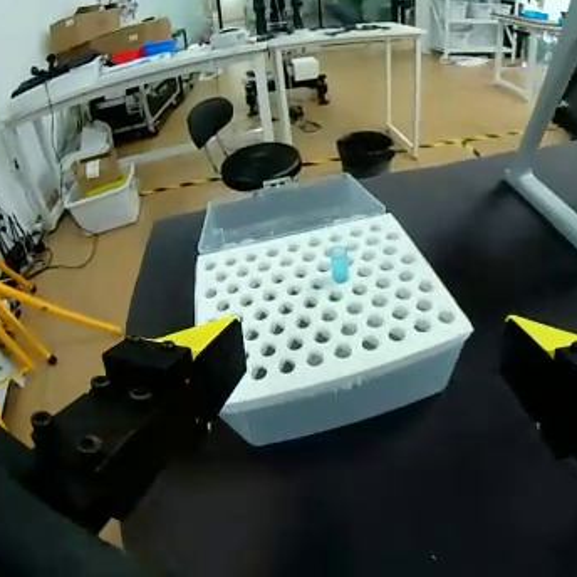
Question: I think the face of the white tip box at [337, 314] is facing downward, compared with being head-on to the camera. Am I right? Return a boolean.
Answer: false

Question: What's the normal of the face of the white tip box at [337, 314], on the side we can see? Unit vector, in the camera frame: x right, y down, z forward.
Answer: [-0.13, -0.68, -0.72]

